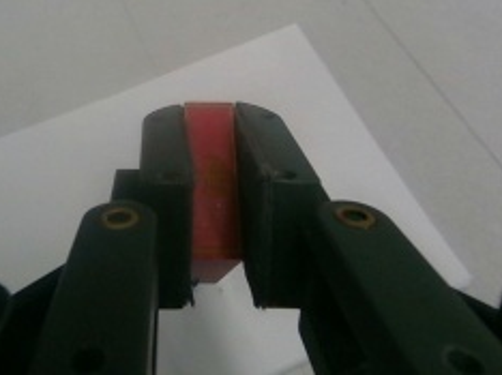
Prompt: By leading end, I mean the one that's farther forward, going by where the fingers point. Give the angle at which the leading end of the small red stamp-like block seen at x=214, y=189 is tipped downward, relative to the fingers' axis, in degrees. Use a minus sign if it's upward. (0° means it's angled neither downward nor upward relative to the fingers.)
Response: -41

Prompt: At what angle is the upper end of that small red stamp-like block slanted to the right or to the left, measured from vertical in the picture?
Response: Left by 3 degrees

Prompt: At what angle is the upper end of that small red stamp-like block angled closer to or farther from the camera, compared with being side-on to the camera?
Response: Farther by 23 degrees

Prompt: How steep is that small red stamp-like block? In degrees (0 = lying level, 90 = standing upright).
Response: 3 degrees

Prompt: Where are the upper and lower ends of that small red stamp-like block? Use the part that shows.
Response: x=210, y=102 and x=218, y=281

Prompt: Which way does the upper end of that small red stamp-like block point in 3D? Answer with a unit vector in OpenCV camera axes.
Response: (-0.07, -0.92, 0.38)

